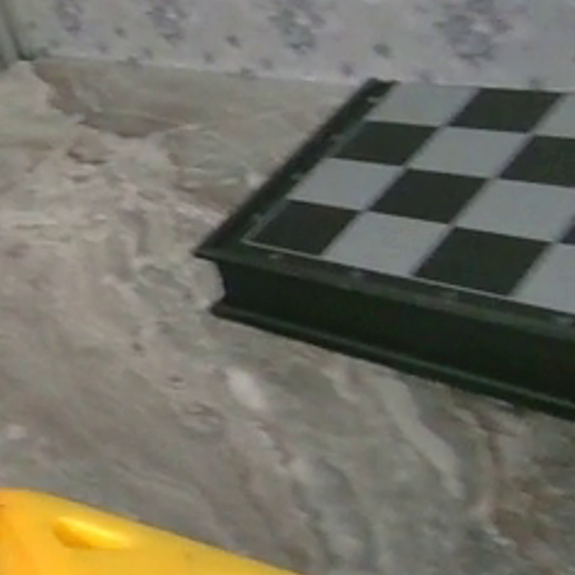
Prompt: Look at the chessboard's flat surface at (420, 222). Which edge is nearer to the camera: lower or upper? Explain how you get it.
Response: Normal (right, down, forward): x=-0.16, y=-0.77, z=-0.61
Result: lower

